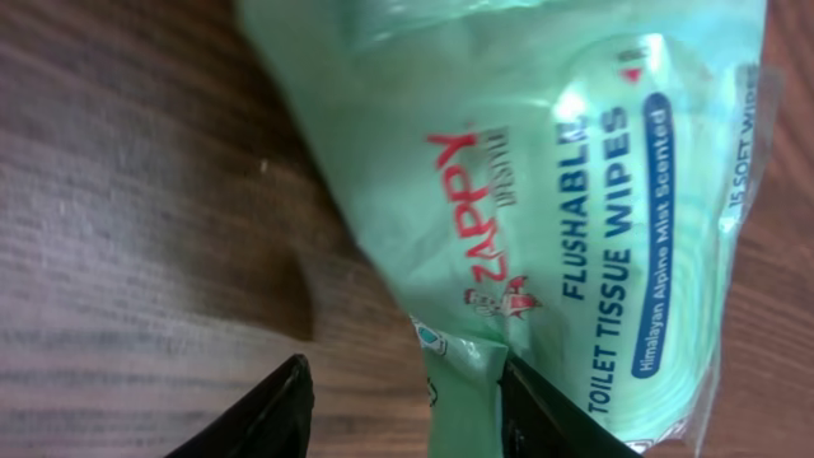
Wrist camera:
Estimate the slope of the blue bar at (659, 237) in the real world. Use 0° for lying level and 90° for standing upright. 15 deg
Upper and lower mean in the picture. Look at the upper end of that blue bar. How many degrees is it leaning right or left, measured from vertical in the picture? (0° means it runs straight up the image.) right by 2 deg
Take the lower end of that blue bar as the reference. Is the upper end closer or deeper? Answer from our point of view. closer
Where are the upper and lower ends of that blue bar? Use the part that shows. (664, 93) and (654, 381)
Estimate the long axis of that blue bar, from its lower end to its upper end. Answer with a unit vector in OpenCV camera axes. x=-0.13, y=-0.95, z=-0.28
